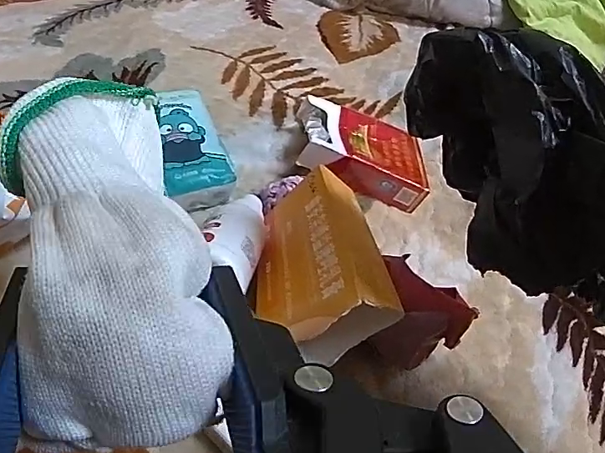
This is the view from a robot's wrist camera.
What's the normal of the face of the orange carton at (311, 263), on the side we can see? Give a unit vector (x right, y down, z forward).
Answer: [-0.59, -0.63, -0.50]
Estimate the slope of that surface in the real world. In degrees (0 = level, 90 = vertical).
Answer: 53 deg
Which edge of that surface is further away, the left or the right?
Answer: The left edge
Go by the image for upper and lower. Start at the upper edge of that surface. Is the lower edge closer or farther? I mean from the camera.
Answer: Closer
